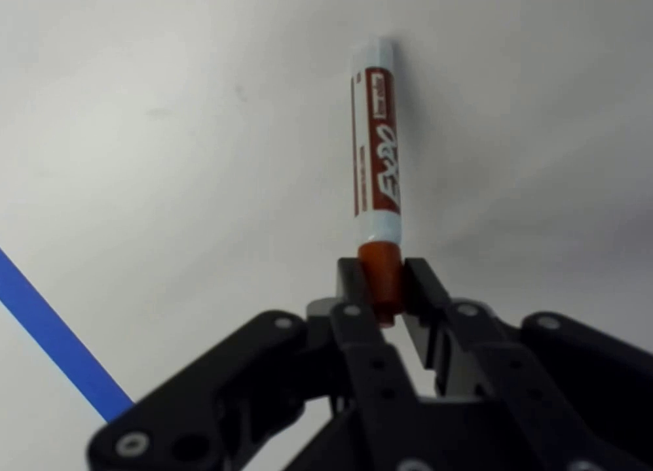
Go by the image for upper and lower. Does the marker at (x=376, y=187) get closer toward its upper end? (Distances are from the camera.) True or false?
false

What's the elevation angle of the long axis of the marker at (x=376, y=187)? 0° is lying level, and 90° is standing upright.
40°

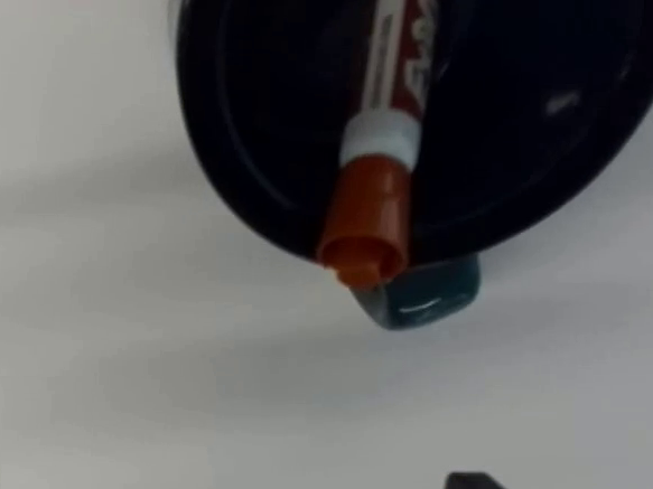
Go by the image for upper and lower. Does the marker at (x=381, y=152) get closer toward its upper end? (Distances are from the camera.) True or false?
false

